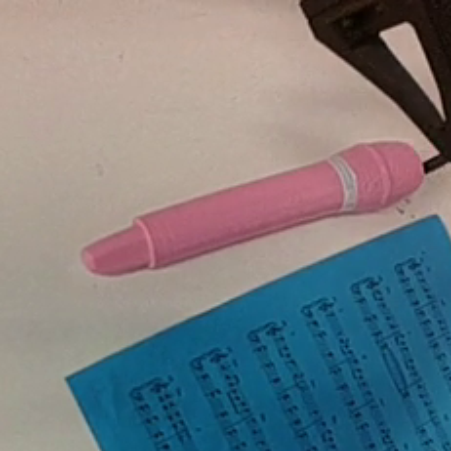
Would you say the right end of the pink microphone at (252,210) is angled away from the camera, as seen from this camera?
Yes.

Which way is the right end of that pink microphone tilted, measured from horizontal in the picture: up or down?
Up.

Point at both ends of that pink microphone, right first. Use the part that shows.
(422,165) and (84,265)

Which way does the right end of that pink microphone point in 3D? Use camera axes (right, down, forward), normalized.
[0.89, -0.29, 0.35]

